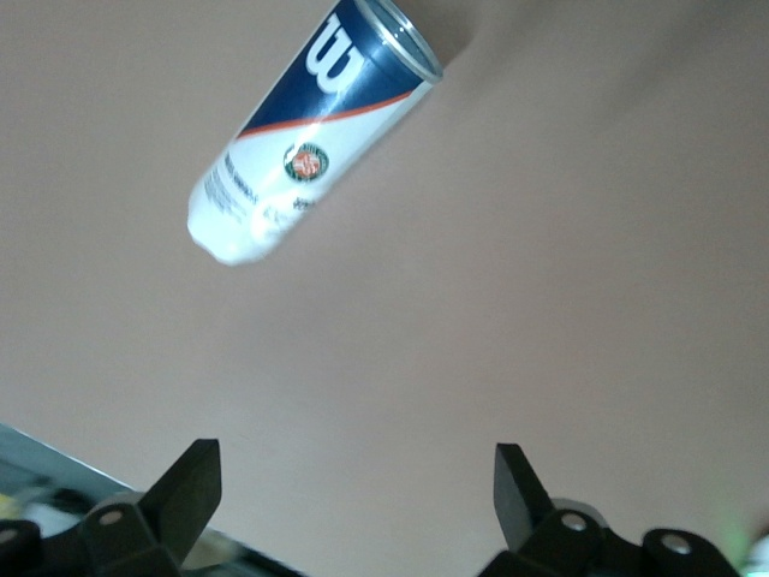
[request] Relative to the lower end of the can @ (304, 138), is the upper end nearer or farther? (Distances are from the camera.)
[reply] Nearer
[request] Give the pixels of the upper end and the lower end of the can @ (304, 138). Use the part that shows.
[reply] (410, 21) and (205, 249)
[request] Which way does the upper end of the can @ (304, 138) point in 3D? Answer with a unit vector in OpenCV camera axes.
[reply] [0.69, -0.51, -0.51]
